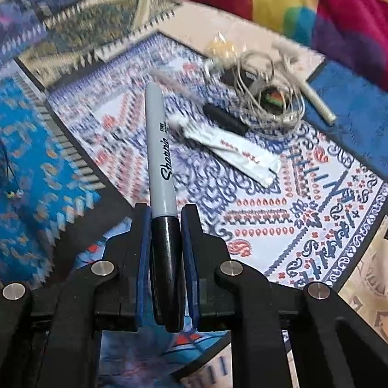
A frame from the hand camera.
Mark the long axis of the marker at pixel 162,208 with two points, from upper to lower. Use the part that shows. 154,82 and 171,332
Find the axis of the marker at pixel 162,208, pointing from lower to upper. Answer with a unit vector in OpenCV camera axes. [-0.12, -0.87, 0.48]
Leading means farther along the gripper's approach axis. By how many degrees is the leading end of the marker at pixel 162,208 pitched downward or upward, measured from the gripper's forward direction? 36° upward
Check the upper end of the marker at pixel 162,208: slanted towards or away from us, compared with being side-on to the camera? away from us
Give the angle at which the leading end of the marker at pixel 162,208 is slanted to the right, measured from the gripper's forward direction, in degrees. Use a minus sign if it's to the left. -4
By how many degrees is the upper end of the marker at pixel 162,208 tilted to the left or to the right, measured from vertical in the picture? 4° to the left
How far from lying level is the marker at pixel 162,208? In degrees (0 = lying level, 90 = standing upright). 3°
